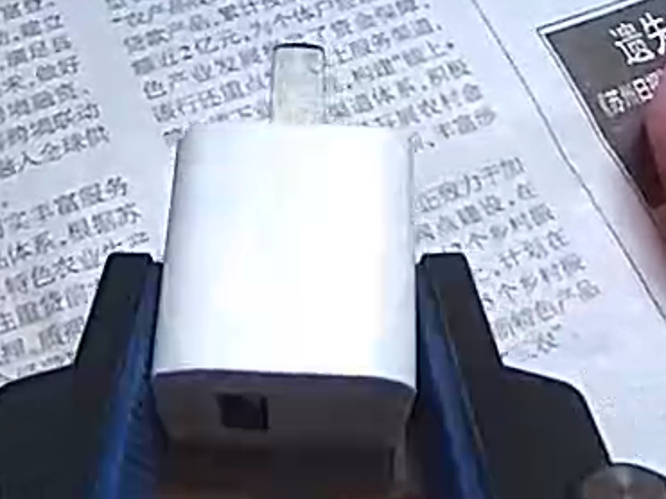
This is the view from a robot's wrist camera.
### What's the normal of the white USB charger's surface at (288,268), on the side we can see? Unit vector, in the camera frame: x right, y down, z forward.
(0.01, -0.45, -0.89)

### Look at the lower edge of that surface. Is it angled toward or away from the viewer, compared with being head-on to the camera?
toward

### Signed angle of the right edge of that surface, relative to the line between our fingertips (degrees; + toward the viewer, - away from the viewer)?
2

